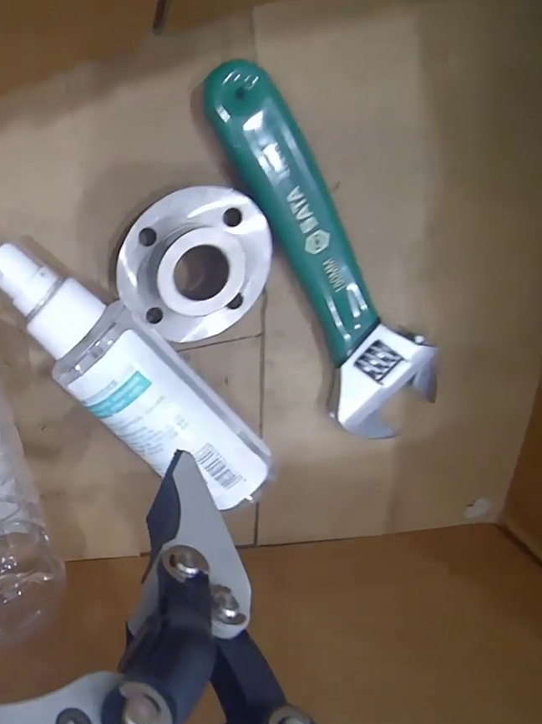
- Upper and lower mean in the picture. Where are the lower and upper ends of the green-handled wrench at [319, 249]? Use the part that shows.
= [401, 434] and [219, 66]
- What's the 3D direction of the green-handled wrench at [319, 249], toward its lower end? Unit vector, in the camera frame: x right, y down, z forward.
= x=0.41, y=0.80, z=0.44
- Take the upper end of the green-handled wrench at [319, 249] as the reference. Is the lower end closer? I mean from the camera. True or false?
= False.
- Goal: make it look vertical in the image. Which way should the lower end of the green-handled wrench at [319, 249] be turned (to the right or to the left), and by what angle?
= Turn it left by 26 deg.
